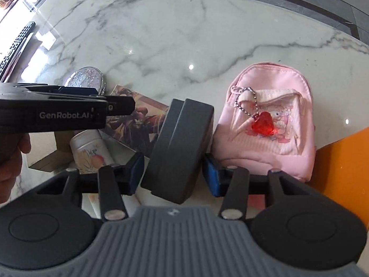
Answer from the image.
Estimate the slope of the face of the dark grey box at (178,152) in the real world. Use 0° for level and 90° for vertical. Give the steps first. Normal (right, down, forward): [-0.07, -0.14, -0.99]
Up: [-0.13, -0.23, -0.96]
Result: 6 degrees.
